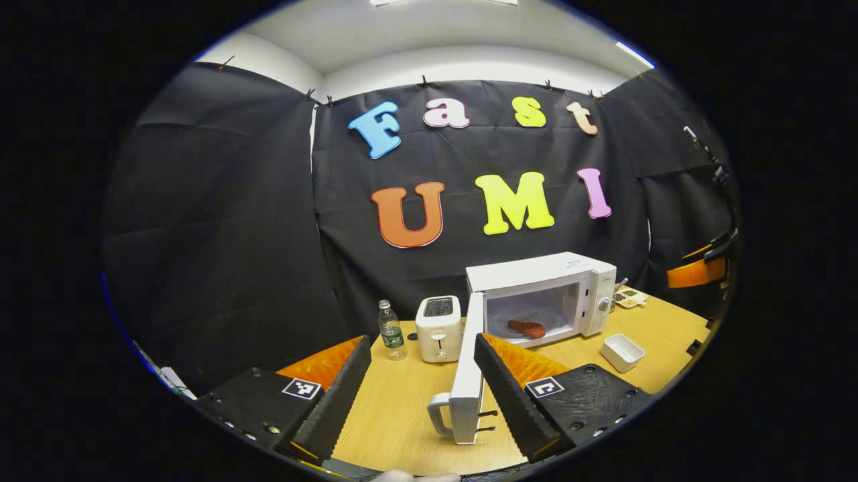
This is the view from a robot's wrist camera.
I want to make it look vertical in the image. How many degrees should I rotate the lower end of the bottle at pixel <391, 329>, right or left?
Turn it 17 degrees left.
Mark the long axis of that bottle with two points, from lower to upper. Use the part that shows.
<400, 359> and <382, 299>
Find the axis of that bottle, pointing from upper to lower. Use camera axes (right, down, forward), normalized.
[0.19, 0.98, -0.01]
